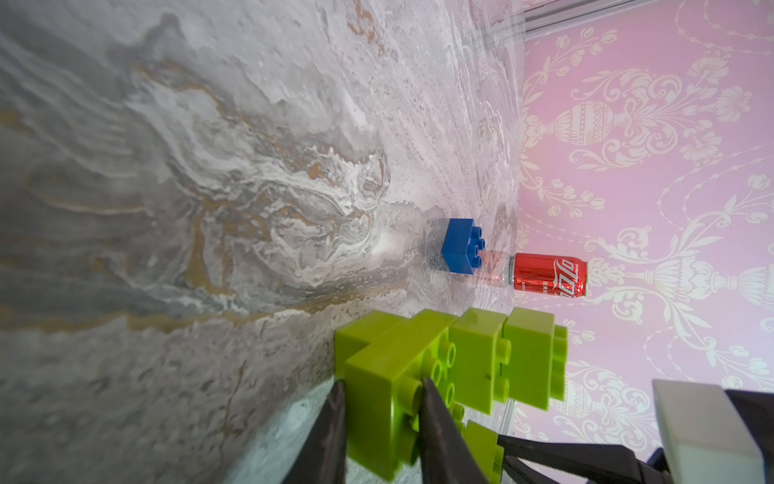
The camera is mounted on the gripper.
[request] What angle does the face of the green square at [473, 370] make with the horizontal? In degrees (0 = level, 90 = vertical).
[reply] 76°
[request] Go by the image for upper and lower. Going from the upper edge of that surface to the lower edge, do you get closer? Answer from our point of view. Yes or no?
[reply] No
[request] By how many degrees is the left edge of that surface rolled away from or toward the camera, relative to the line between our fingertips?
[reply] Away by 19°
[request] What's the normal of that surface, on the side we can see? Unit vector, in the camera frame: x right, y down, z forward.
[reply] [-0.31, 0.15, -0.94]
